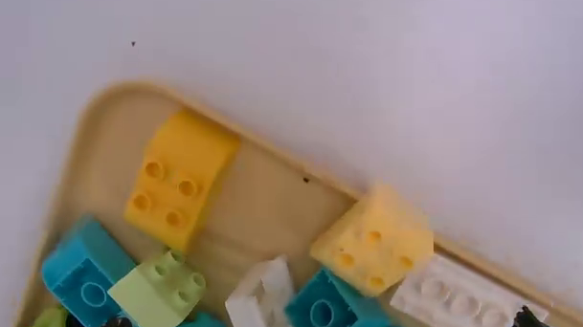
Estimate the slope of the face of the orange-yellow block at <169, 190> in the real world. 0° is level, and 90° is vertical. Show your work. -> Normal (right, down, forward): x=-0.15, y=0.06, z=-0.99
Up: x=-0.17, y=0.18, z=-0.97
Result: 7 degrees
